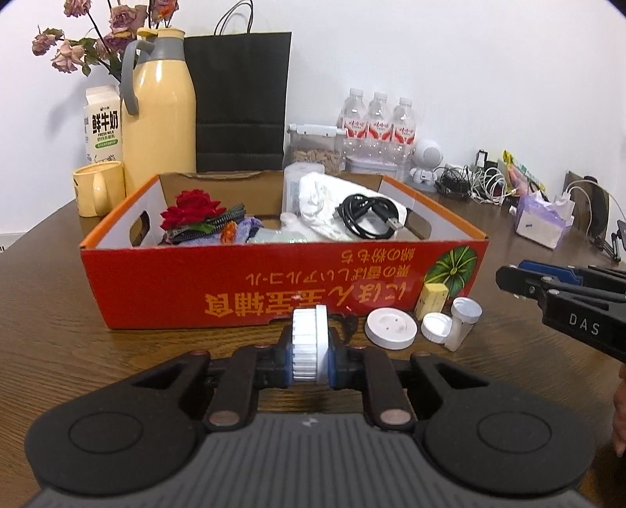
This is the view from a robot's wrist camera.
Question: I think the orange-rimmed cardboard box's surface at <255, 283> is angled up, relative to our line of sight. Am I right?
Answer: no

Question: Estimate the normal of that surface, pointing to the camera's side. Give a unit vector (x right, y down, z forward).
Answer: [0.23, 0.51, -0.83]

